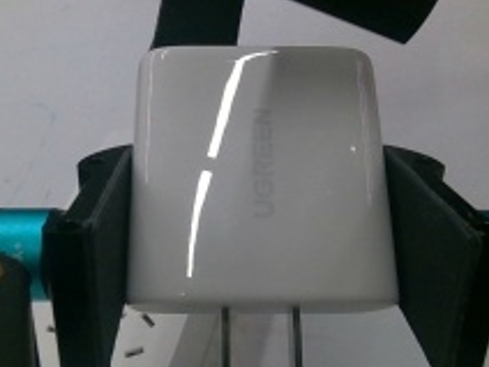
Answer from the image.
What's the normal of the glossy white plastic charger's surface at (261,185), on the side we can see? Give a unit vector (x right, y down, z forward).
(0.06, -0.31, -0.95)
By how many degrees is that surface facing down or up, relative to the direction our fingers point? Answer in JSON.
{"direction": "up", "degrees": 36}
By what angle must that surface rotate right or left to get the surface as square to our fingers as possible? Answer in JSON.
{"turn": "none", "degrees": 0}
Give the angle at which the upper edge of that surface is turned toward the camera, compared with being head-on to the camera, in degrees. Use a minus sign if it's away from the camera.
-18
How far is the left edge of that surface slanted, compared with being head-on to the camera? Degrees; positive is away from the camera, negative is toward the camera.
-5
